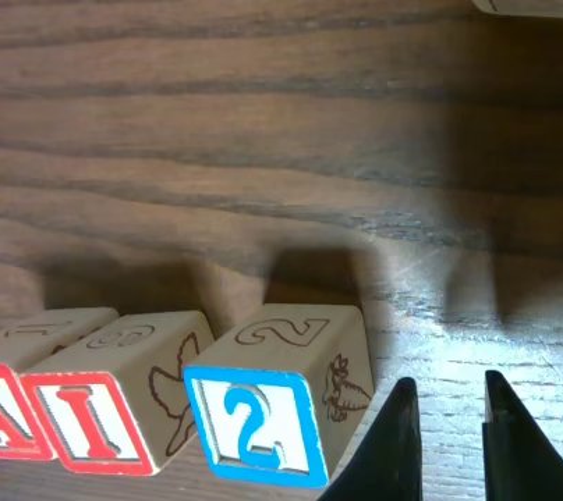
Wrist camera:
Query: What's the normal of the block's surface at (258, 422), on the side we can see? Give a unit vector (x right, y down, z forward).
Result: [-0.49, 0.32, -0.81]
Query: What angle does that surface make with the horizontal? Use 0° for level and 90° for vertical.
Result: 1°
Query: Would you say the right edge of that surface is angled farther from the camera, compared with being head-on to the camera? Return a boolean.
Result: false
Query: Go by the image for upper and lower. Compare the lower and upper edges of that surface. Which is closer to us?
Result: the upper edge
